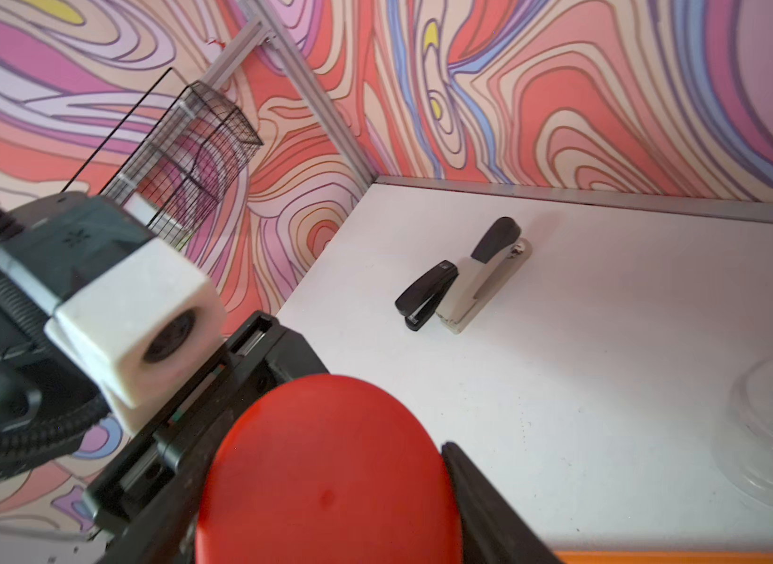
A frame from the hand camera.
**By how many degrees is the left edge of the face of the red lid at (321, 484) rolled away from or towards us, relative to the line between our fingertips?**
Towards us by 1°

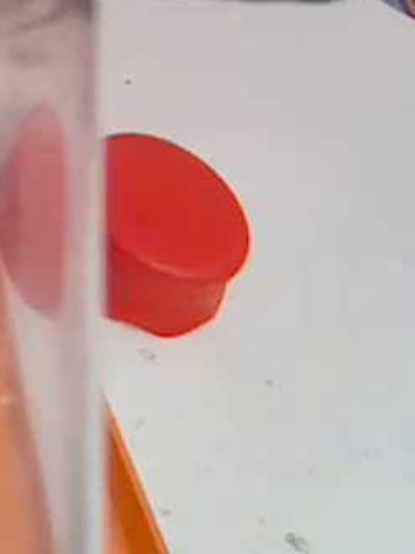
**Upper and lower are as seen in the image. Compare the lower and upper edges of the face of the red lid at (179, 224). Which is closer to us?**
The lower edge

